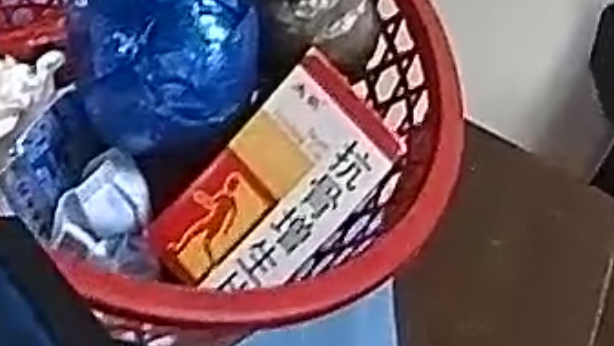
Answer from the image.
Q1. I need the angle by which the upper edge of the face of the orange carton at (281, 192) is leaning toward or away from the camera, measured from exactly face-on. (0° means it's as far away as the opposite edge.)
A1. 1° toward

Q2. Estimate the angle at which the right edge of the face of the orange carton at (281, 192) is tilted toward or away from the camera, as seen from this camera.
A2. 3° toward

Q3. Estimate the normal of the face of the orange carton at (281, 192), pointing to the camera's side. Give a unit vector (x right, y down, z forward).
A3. x=-0.04, y=0.00, z=-1.00

